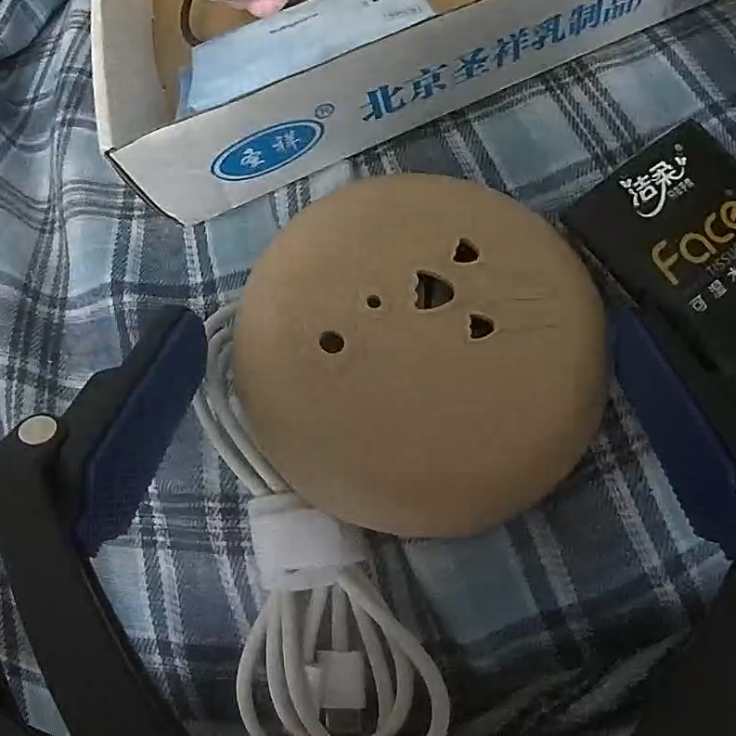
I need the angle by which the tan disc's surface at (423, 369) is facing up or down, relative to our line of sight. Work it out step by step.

Normal (right, down, forward): x=-0.05, y=-0.27, z=-0.96
Result: 15° up

